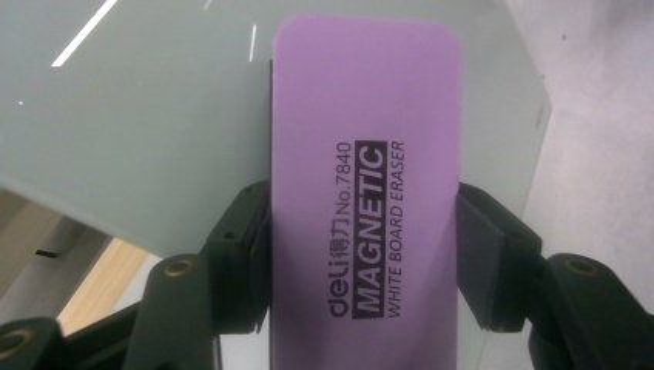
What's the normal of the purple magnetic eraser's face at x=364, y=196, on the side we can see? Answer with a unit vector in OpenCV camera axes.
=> x=0.10, y=0.01, z=-1.00
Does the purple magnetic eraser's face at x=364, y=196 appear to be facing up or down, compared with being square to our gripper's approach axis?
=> Up.
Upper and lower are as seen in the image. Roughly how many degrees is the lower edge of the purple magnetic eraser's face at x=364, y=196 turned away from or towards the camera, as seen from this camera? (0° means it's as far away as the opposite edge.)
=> 3 degrees away.
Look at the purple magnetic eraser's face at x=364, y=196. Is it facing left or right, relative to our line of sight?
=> Right.
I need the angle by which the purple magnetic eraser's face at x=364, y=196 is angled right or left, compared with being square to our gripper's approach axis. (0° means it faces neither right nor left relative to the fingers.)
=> 6 degrees right.
